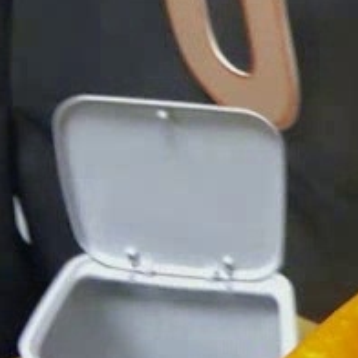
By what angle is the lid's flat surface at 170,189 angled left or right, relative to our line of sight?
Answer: 7 degrees left
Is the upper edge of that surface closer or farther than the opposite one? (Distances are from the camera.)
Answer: closer
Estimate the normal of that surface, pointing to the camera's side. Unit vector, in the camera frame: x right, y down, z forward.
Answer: x=-0.10, y=0.48, z=-0.87
